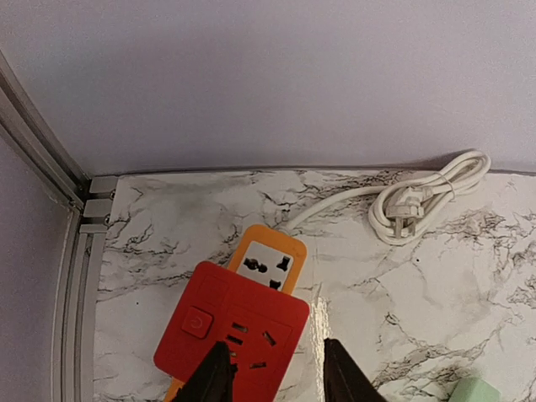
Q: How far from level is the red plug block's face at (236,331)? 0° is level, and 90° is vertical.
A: 2°.
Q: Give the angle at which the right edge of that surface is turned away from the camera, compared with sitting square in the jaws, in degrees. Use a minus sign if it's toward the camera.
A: 4
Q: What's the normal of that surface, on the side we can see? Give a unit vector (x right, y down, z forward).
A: x=0.03, y=-0.46, z=-0.89
